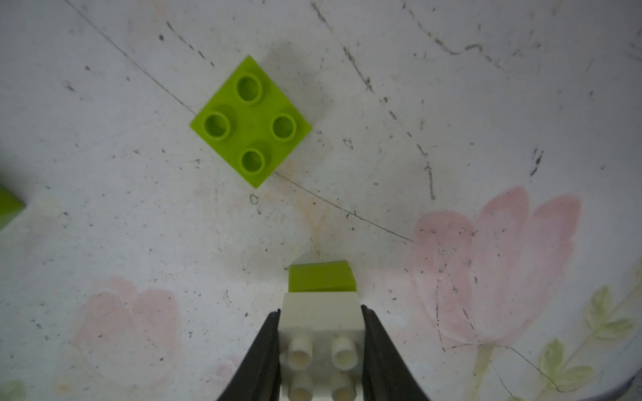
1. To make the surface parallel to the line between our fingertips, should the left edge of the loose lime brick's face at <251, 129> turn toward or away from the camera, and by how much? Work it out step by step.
Normal (right, down, forward): (0.12, 0.28, -0.95)
Line between the fingertips: (1.00, 0.01, 0.01)
Result: Turn it away from the camera by 7°
